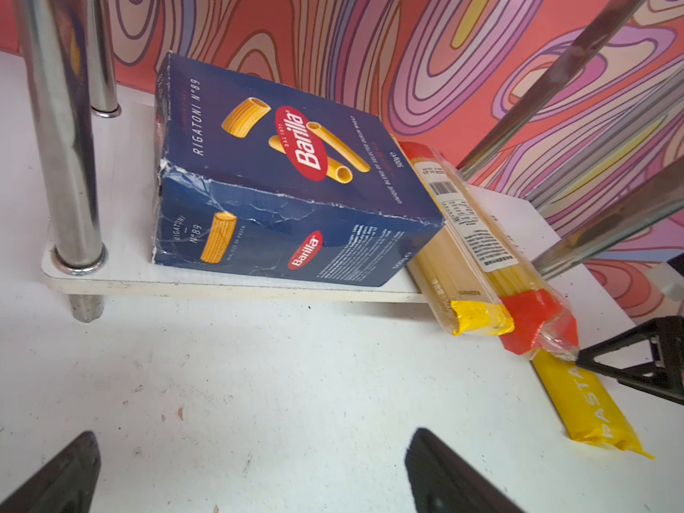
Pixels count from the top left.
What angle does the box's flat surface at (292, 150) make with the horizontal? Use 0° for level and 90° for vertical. 2°
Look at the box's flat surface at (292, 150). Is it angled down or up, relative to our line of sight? up
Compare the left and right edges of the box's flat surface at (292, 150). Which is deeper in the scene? right
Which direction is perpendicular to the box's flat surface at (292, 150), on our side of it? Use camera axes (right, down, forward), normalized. (0.48, -0.63, -0.61)
